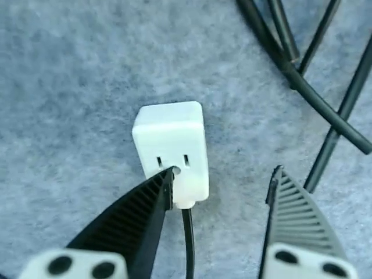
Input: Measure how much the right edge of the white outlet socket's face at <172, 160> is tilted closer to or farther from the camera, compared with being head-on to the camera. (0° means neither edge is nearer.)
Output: 0 deg
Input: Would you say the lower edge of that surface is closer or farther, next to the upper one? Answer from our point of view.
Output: farther
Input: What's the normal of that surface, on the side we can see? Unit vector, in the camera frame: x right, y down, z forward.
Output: x=0.04, y=0.59, z=-0.81
